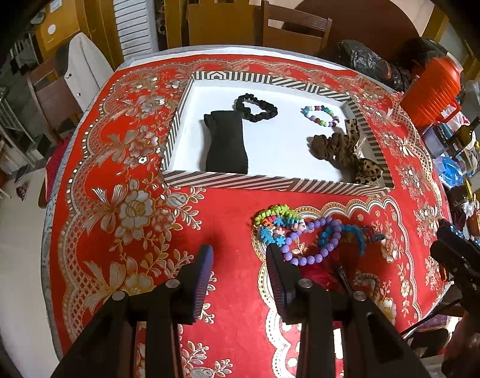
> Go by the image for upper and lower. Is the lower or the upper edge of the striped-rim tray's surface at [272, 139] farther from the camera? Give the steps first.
Normal (right, down, forward): (0.10, -0.45, -0.89)
Result: the upper edge
